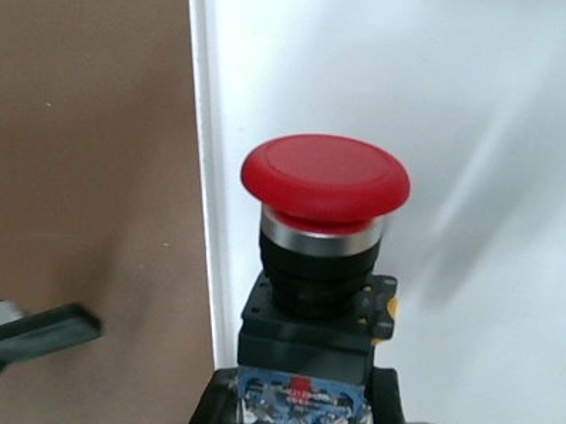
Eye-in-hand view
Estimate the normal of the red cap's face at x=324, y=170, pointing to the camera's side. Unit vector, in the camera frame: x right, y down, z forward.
x=0.01, y=-0.85, z=-0.53
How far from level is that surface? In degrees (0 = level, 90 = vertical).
83 degrees
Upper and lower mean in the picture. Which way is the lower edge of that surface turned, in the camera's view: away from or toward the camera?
toward the camera
